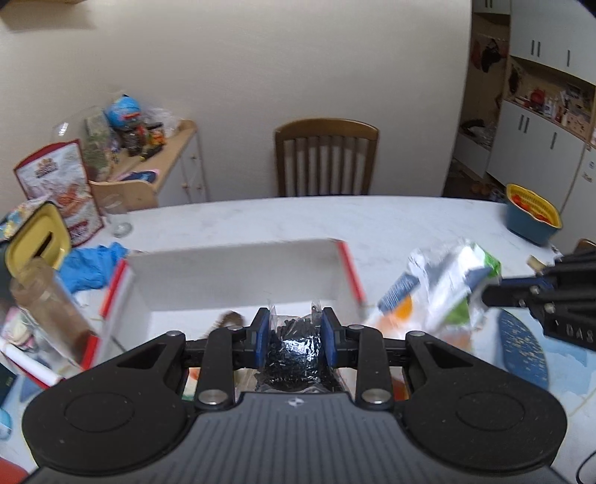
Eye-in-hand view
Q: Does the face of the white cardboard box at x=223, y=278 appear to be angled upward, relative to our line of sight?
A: No.
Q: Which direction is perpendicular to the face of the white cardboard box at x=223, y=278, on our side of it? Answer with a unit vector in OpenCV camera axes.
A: (0.16, 0.57, -0.81)
